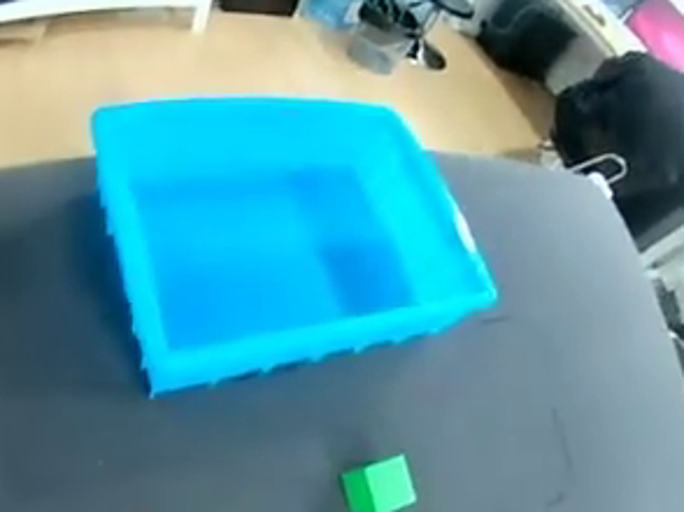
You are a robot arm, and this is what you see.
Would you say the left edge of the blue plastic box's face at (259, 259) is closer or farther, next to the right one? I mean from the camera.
Closer.

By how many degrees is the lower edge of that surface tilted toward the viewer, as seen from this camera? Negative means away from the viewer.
31

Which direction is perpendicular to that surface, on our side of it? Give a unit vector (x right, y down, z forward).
[0.46, -0.49, -0.75]

